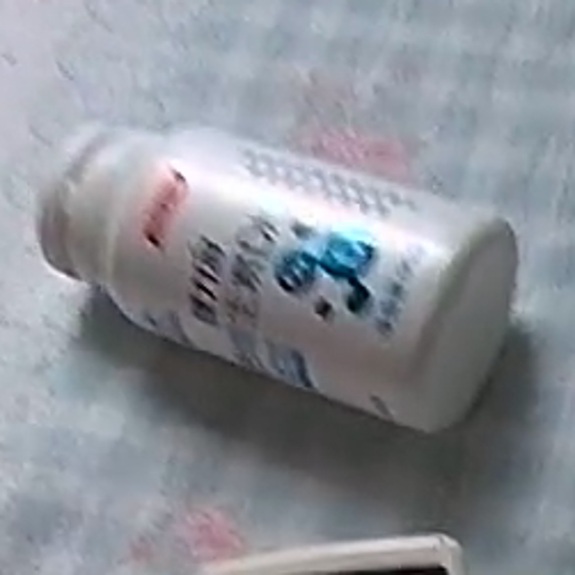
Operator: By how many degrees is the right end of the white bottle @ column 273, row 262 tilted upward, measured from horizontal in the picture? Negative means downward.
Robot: -19
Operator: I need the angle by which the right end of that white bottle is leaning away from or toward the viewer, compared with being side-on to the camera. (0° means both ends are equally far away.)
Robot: 29° toward the viewer.
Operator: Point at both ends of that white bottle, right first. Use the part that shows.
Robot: column 501, row 343 and column 44, row 184
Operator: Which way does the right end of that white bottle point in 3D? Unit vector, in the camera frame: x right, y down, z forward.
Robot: [0.84, 0.30, -0.45]
